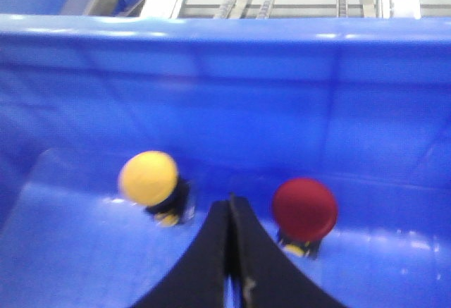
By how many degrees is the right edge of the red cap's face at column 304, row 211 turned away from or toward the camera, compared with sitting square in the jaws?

10 degrees toward

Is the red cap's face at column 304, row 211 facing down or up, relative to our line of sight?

up

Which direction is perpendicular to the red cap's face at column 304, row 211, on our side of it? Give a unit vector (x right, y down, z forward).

[-0.20, -0.30, -0.93]

